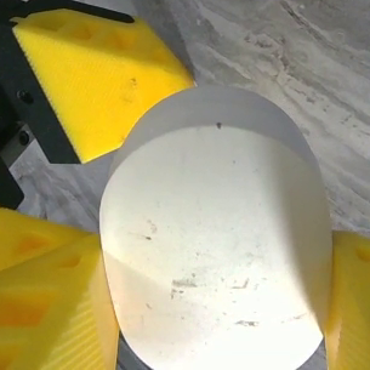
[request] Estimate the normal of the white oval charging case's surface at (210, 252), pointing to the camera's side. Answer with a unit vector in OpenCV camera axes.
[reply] x=-0.15, y=0.40, z=-0.91
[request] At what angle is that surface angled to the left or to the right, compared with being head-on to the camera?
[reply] left by 6 deg
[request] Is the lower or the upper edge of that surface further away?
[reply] lower
